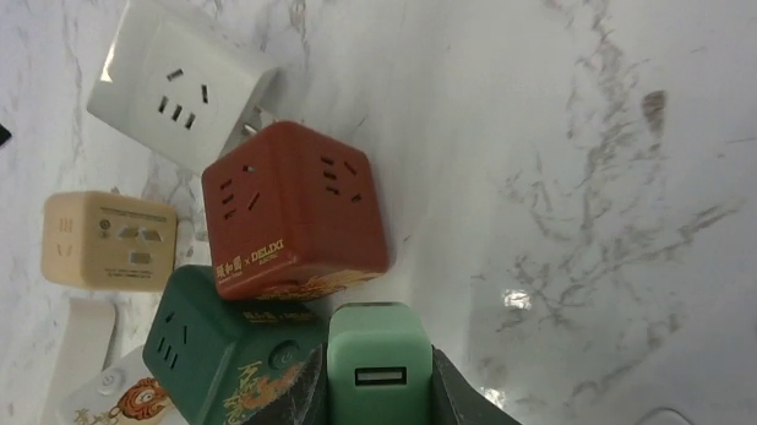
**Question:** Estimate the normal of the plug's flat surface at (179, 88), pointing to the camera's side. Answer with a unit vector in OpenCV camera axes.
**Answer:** x=0.04, y=0.31, z=-0.95

